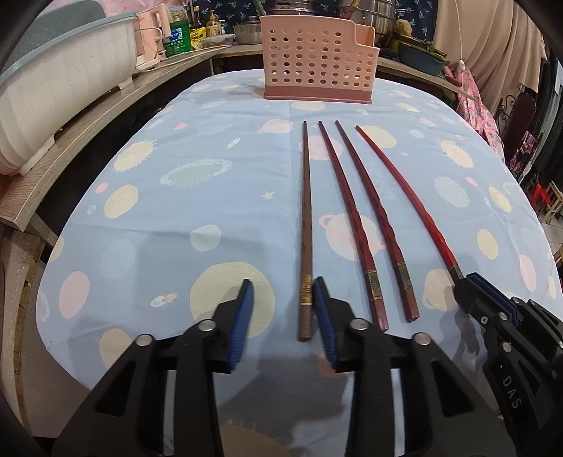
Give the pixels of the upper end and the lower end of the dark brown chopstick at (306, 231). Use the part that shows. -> (304, 121) and (304, 341)
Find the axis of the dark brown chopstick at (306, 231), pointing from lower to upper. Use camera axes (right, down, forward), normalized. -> x=0.07, y=-0.81, z=0.59
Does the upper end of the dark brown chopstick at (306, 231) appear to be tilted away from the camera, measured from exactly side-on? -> Yes
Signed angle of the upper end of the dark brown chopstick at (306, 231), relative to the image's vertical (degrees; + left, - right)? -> 0
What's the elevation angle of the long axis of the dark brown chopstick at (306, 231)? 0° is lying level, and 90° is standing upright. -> 1 degree
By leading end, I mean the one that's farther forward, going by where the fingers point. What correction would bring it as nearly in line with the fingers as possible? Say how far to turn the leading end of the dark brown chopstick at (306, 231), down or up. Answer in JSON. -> {"turn": "down", "degrees": 38}
